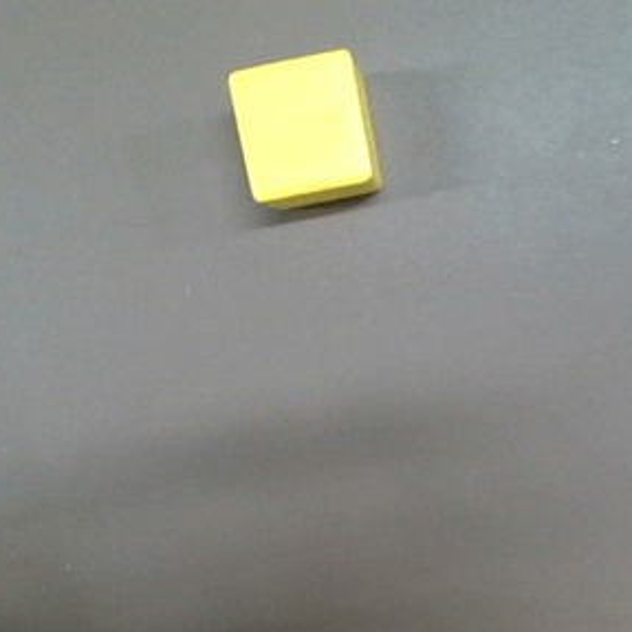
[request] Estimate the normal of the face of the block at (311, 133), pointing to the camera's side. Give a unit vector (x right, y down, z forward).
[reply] [-0.15, 0.06, -0.99]
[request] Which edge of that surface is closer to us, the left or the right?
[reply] the right edge
